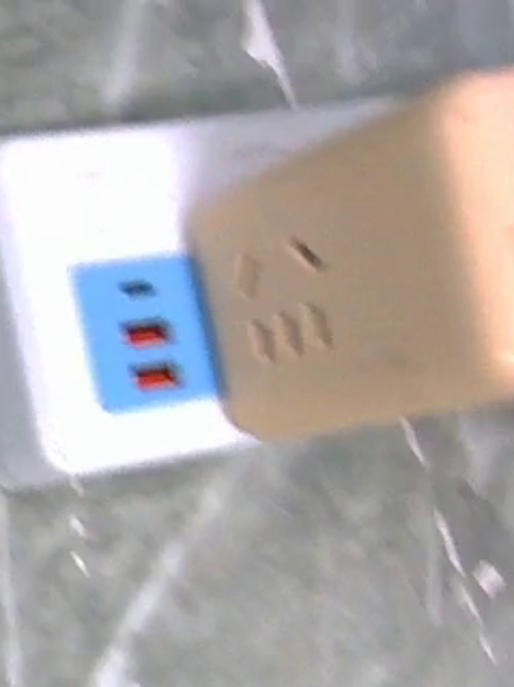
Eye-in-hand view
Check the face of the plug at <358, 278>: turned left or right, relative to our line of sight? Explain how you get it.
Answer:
Normal (right, down, forward): x=-0.69, y=0.11, z=-0.72
Result: left
